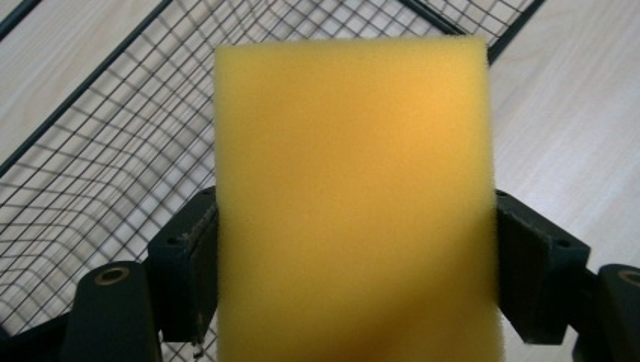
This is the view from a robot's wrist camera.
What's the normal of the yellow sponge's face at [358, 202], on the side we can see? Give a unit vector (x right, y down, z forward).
(-0.02, -0.01, -1.00)
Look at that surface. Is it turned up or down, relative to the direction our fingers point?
up
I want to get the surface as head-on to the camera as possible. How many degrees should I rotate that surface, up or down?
turn it 4 degrees up
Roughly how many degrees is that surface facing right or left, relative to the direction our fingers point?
1 degree left
